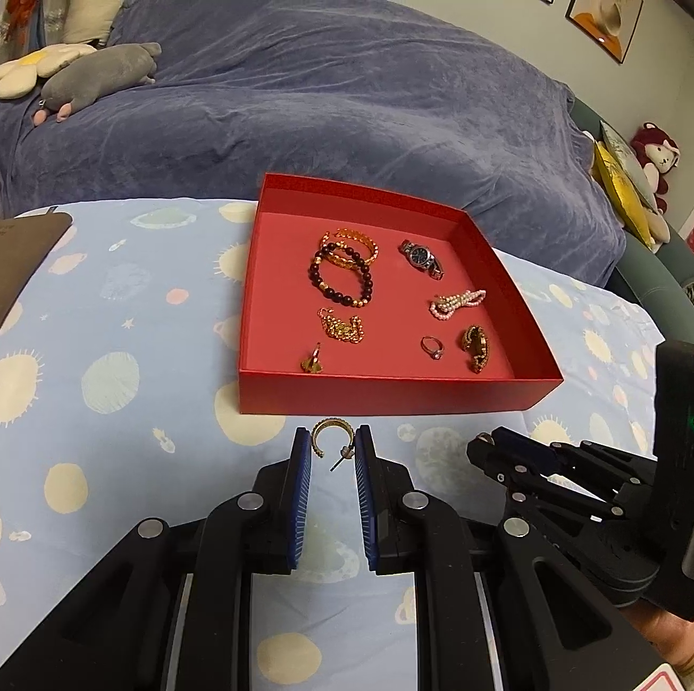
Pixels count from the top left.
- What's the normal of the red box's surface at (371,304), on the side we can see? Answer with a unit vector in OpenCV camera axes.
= [0.25, -0.59, -0.77]
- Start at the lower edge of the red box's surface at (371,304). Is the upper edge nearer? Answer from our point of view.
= No
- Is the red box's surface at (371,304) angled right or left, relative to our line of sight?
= Right
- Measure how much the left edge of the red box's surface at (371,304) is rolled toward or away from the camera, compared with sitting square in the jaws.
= 12 deg toward
